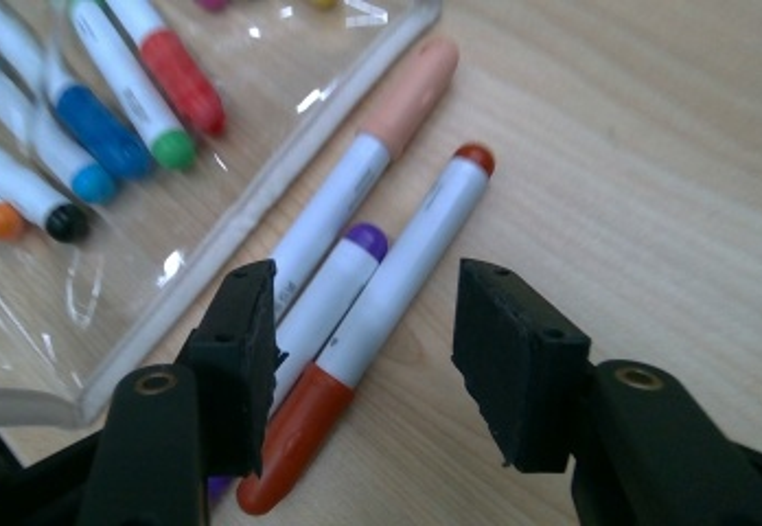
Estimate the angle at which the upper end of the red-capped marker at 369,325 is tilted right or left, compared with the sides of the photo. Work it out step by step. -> Ends: upper 487,148; lower 244,510
Result: Right by 34°
